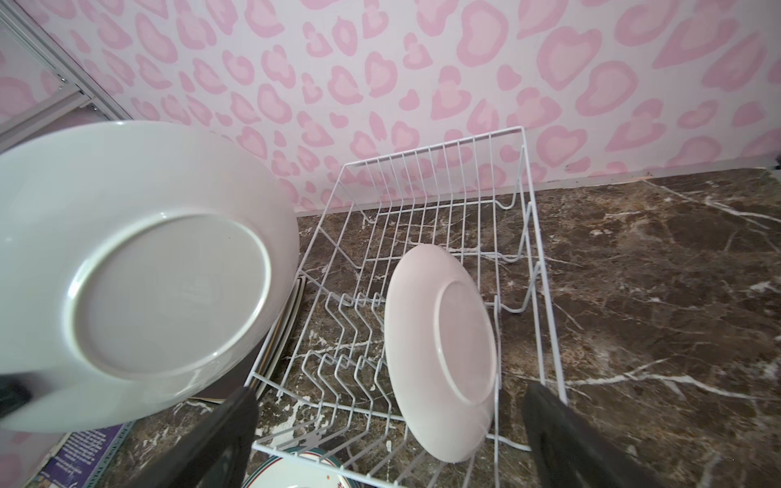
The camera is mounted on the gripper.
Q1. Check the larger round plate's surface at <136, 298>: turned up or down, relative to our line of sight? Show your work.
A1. Normal (right, down, forward): x=0.73, y=0.34, z=-0.59
Result: down

